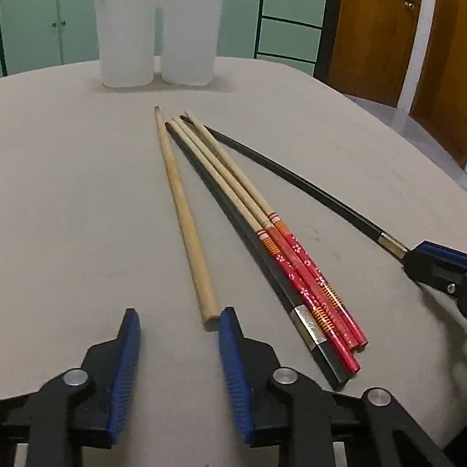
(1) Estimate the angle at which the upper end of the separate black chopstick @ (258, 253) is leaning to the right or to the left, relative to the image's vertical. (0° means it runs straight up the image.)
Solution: 34 deg left
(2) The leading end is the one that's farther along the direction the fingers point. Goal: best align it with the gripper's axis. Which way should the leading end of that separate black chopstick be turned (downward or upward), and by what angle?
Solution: turn it 27 deg down
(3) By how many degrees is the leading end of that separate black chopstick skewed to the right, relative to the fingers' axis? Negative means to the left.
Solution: -20
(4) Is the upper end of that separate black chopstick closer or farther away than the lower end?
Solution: farther away
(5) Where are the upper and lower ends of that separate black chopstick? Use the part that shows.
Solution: (166, 123) and (342, 386)
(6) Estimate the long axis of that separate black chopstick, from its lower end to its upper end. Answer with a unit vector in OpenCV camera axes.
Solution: x=-0.42, y=-0.65, z=0.64
